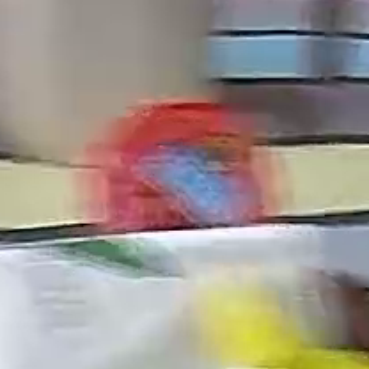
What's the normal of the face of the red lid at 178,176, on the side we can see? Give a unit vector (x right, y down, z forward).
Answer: [0.36, 0.01, -0.93]
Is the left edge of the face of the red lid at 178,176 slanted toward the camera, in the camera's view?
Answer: Yes.
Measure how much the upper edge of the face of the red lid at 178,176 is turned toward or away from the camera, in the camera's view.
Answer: 0°.
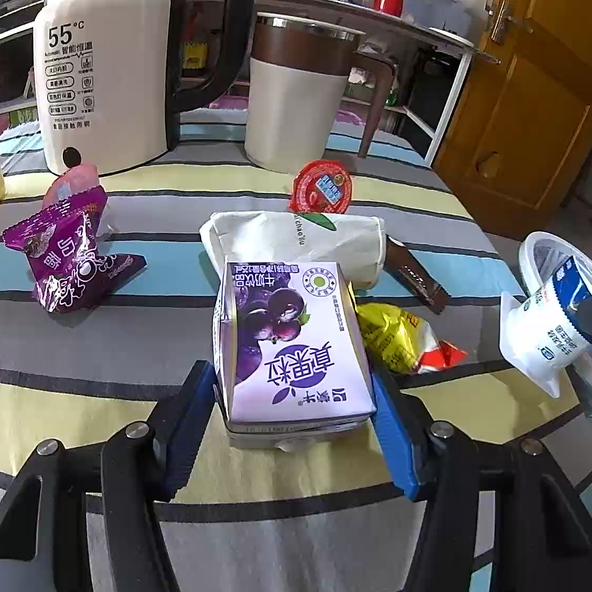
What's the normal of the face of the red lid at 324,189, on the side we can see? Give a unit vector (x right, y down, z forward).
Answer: [0.41, 0.45, -0.79]
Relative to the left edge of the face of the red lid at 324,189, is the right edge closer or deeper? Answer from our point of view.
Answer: Deeper.
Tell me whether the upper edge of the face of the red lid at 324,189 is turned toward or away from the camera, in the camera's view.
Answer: Toward.
